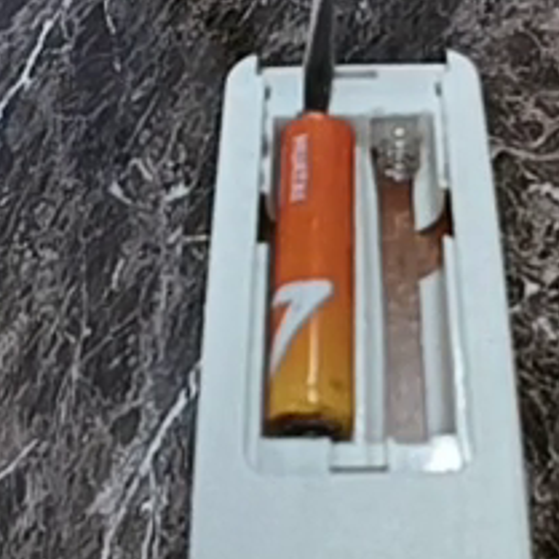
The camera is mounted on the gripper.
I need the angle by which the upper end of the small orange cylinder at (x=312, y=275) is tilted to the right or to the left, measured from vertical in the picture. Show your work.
Ends: upper (x=320, y=114); lower (x=305, y=436)
Result: 3 deg right.

